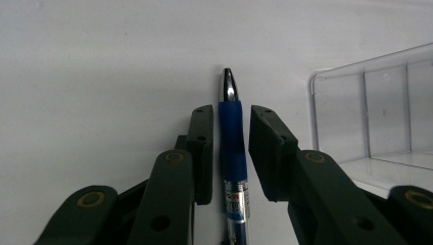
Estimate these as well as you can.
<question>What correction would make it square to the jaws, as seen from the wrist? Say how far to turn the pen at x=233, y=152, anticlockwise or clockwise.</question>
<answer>turn it clockwise by 6°</answer>
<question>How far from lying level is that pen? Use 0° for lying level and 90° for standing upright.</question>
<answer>1°</answer>
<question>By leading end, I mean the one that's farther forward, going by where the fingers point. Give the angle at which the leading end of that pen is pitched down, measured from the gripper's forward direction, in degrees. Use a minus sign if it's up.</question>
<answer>-73</answer>
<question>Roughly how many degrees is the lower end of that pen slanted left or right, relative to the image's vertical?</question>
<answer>right by 5°</answer>
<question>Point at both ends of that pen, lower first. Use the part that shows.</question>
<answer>x=241, y=244 and x=225, y=68</answer>
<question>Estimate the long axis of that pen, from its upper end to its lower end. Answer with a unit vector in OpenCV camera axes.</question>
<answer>[0.09, 1.00, 0.03]</answer>
